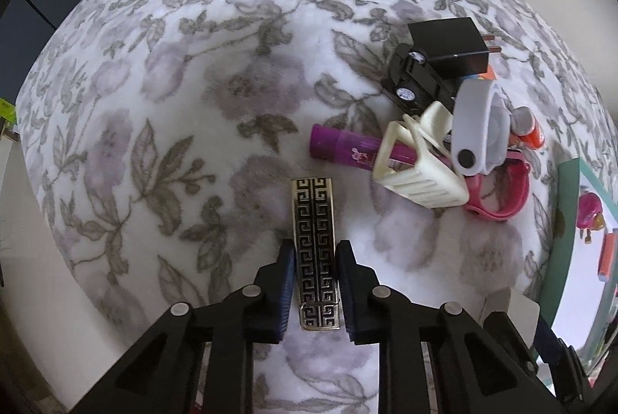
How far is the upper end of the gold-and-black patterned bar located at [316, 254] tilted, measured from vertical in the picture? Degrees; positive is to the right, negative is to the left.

-3

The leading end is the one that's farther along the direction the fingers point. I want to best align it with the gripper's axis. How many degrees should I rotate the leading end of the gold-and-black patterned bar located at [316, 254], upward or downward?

Turn it down by 65 degrees.

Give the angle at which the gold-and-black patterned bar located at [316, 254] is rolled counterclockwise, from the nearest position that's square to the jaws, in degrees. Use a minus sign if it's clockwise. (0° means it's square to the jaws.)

4

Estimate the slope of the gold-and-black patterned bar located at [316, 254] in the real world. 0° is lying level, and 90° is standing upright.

0 degrees.

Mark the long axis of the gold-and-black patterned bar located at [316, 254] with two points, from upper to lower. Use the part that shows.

[312, 177] and [320, 330]

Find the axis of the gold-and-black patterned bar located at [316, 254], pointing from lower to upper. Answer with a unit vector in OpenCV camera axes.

x=-0.05, y=-1.00, z=0.07

